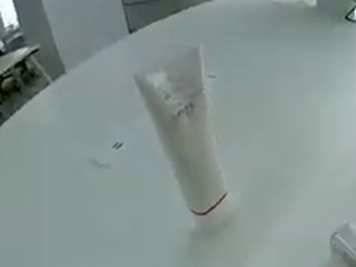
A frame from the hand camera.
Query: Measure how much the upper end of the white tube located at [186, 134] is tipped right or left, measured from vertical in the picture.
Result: left by 16°
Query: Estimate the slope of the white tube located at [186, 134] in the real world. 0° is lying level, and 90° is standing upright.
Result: 87°
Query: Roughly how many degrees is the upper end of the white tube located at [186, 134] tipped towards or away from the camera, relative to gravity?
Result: away from the camera by 3°
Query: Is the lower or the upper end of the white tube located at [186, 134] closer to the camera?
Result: the upper end
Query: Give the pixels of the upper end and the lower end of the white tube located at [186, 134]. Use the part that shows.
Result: [165, 56] and [211, 213]
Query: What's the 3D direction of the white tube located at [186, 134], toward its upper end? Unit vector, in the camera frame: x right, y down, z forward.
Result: (-0.28, -0.83, -0.49)
